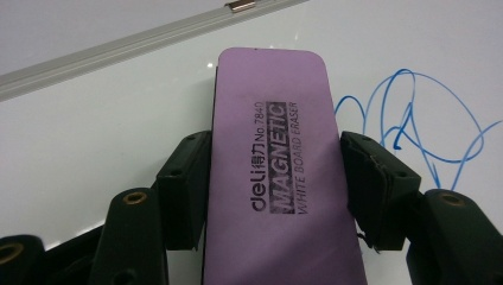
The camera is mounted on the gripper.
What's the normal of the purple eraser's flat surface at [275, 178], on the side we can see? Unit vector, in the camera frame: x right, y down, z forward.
(0.08, -0.44, -0.89)
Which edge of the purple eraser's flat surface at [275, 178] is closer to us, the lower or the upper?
The lower edge.
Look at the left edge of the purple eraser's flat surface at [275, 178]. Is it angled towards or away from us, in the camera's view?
Towards us.
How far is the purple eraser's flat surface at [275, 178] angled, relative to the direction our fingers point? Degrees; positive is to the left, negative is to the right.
-6
